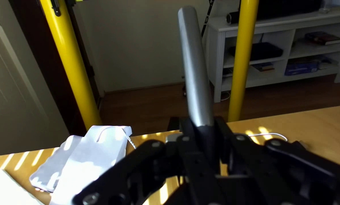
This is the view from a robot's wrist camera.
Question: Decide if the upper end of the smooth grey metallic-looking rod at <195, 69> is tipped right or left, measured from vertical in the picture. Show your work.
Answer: Ends: upper <185, 6>; lower <204, 126>
Result: Left.

